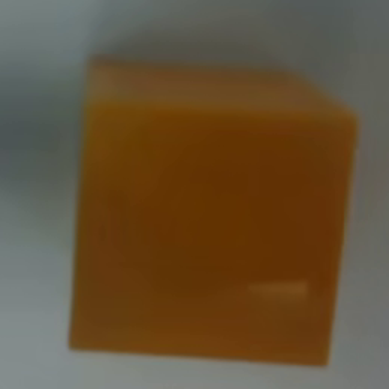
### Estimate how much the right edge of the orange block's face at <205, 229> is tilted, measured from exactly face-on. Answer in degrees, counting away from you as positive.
9

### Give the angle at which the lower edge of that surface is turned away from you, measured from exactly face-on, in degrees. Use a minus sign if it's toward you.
17

